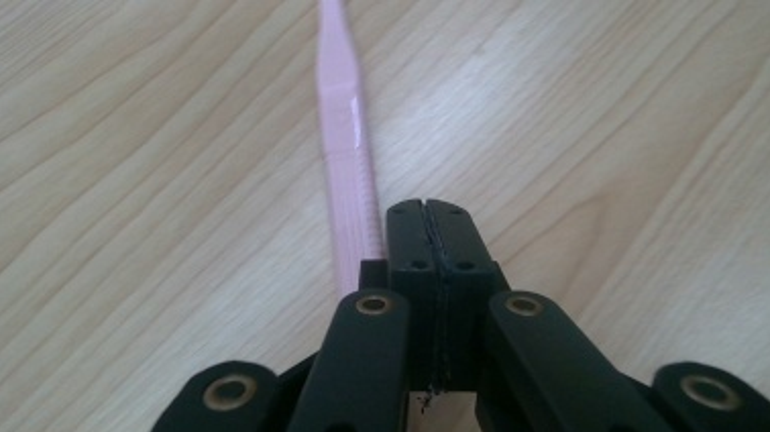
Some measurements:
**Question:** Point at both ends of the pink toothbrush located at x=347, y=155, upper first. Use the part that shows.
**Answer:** x=330, y=0 and x=363, y=292

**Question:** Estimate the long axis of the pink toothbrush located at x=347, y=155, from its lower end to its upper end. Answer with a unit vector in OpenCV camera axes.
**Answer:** x=-0.12, y=-0.95, z=0.29

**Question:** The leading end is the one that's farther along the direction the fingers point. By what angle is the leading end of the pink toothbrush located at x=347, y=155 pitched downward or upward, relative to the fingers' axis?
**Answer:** Up by 59 degrees

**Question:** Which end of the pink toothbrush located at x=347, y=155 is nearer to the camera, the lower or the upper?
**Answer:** Lower

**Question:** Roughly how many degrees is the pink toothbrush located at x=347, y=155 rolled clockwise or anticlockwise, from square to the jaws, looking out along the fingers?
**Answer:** Anticlockwise by 9 degrees

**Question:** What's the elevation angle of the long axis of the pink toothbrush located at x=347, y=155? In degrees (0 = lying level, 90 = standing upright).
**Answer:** 1 degree

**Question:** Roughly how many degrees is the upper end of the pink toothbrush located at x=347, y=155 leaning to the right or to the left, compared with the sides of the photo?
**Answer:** Left by 6 degrees

